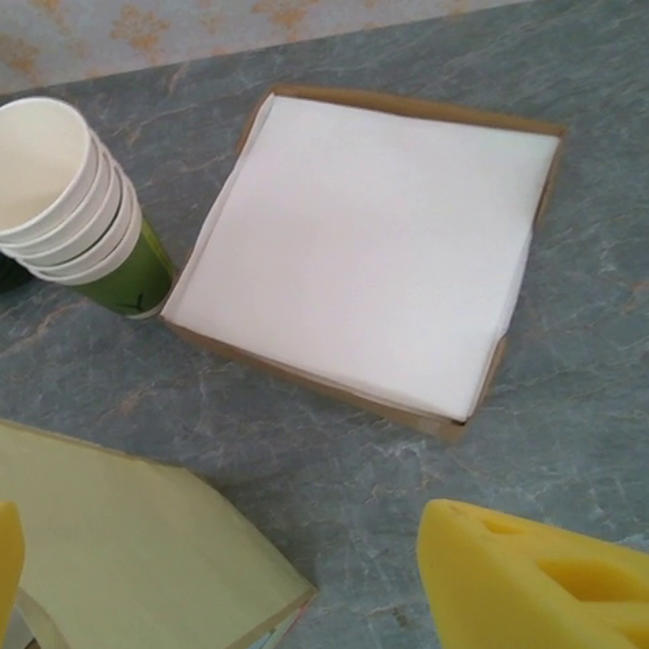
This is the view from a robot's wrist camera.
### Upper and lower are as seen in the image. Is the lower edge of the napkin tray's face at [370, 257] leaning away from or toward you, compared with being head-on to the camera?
Toward me.

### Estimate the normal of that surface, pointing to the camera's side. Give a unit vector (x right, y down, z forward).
[-0.09, -0.34, -0.94]

